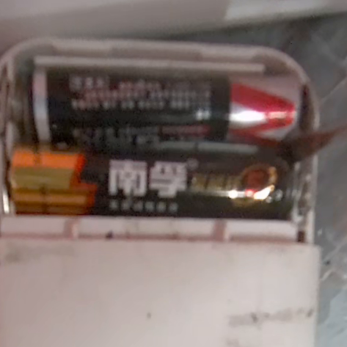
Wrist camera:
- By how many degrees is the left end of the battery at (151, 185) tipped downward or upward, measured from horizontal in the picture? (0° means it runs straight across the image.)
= up by 2 degrees
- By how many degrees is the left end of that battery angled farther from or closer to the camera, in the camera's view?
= closer by 3 degrees
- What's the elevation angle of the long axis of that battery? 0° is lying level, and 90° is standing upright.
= 0 degrees
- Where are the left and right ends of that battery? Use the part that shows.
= (8, 181) and (294, 189)
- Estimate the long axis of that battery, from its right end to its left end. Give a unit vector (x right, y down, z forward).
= [-1.00, -0.04, -0.09]
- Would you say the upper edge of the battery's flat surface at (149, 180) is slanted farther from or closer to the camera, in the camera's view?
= farther
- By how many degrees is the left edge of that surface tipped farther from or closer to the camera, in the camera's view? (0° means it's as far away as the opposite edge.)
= closer by 3 degrees
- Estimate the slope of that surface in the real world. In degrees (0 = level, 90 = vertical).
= 4 degrees
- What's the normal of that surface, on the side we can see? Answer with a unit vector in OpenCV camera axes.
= [0.09, -0.28, -0.95]
